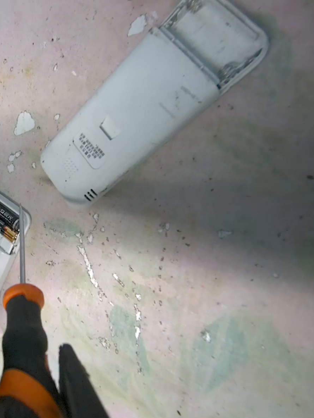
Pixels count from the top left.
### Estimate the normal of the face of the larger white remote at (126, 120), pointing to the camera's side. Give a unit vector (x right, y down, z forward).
[-0.05, 0.04, -1.00]

